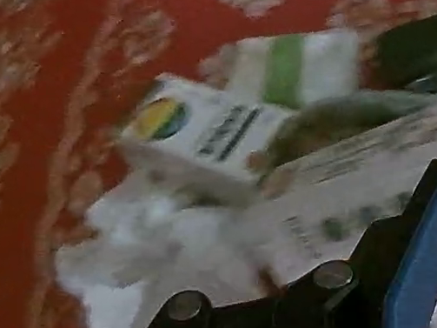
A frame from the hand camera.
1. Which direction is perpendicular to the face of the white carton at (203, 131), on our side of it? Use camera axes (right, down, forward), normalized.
(-0.27, -0.69, -0.67)
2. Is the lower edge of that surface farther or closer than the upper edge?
Closer
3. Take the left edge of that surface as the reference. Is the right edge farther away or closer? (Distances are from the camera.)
Closer
